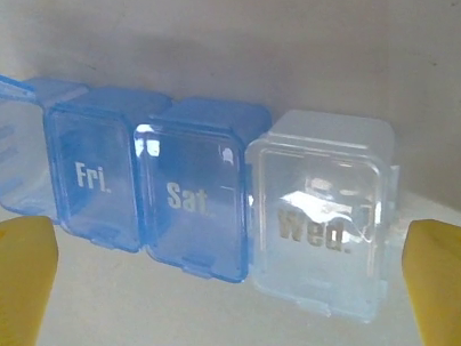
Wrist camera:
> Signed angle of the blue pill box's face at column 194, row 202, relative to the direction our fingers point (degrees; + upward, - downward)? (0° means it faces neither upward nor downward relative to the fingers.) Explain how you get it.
Normal (right, down, forward): x=-0.38, y=0.42, z=-0.82
Fingers: x=0.00, y=-0.62, z=0.78
Result: 11
